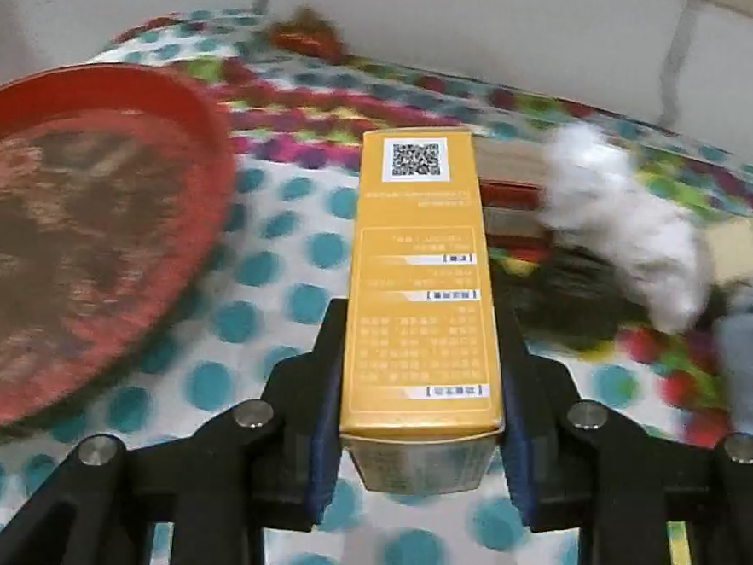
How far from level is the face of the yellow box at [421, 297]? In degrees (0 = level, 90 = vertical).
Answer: 8°
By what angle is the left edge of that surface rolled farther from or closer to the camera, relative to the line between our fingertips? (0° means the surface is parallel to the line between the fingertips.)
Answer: farther from the camera by 3°
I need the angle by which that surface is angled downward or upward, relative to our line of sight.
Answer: upward by 32°
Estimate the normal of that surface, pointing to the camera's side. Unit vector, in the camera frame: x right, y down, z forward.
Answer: [-0.10, -0.56, -0.82]
